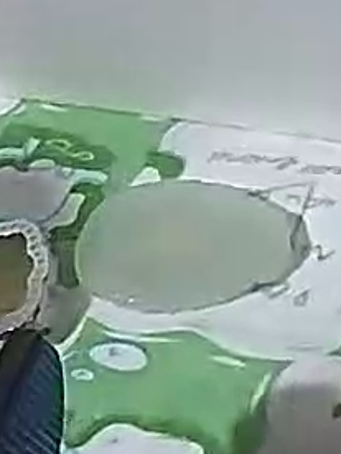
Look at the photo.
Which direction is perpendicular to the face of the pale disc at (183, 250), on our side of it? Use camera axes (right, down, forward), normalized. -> x=-0.33, y=-0.58, z=-0.75
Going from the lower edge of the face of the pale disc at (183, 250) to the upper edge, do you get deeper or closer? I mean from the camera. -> deeper
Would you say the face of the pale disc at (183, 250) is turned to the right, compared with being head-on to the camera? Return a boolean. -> false
